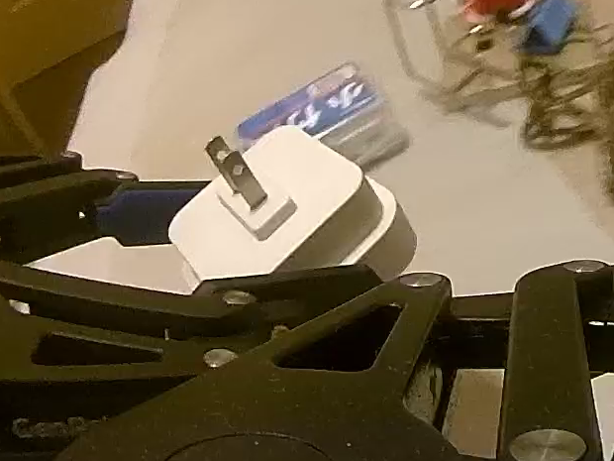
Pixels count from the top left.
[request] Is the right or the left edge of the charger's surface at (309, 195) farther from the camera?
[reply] left
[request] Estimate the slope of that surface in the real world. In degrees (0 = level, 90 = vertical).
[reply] 2 deg
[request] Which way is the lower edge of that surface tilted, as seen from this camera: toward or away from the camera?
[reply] toward
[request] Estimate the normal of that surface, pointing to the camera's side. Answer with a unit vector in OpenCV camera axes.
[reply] x=-0.47, y=-0.63, z=-0.62
